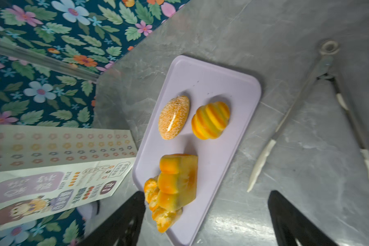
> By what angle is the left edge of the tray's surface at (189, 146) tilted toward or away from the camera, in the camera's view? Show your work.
Normal (right, down, forward): (-0.66, -0.11, -0.74)
Result: Away by 39 degrees
